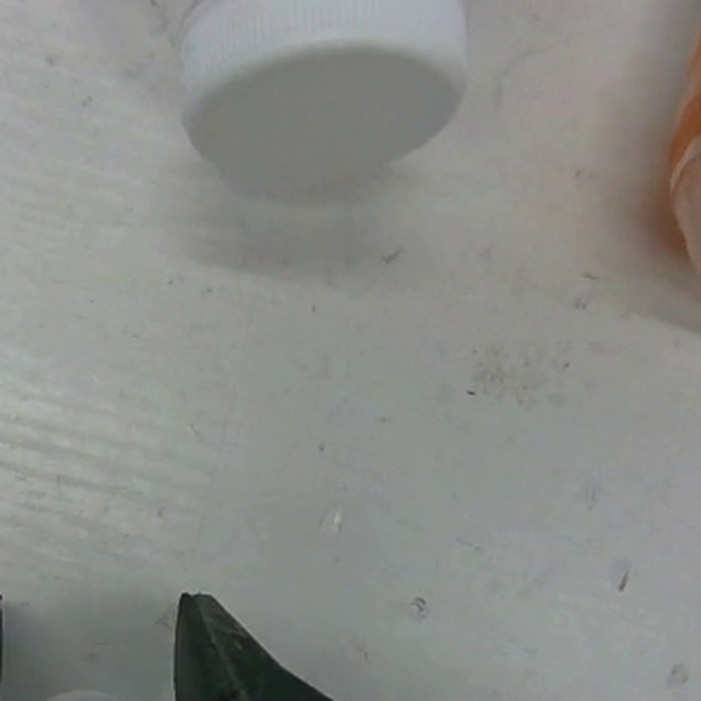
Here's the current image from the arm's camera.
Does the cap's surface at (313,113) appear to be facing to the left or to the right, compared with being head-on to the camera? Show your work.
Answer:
Normal (right, down, forward): x=0.08, y=0.95, z=-0.29
Result: To the right.
